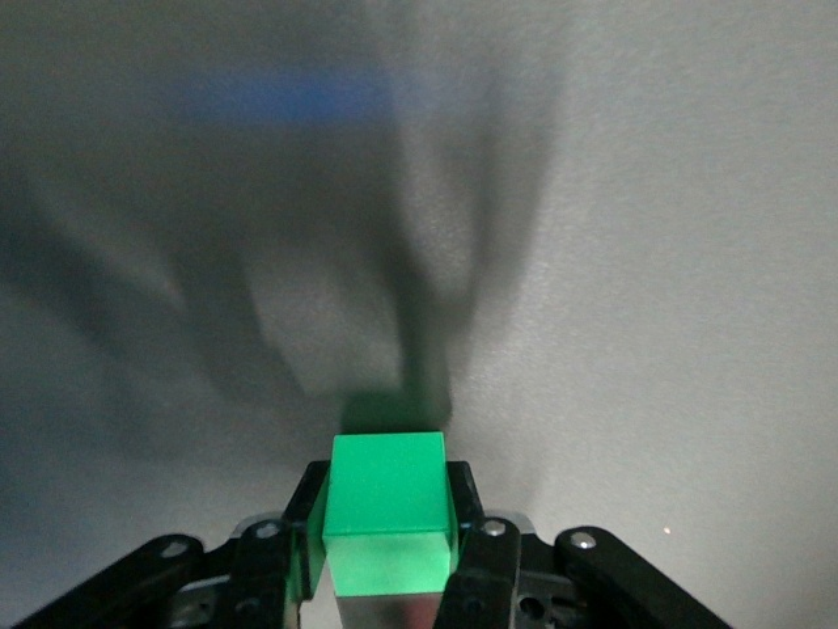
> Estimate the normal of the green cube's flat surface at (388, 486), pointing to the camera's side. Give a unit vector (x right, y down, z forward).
(0.01, -0.84, -0.54)
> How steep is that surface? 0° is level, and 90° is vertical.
88 degrees
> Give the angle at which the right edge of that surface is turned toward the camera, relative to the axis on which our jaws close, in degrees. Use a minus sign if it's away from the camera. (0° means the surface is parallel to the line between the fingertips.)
-2
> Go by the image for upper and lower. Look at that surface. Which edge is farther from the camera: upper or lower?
upper
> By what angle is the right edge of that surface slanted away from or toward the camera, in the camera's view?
toward by 2 degrees
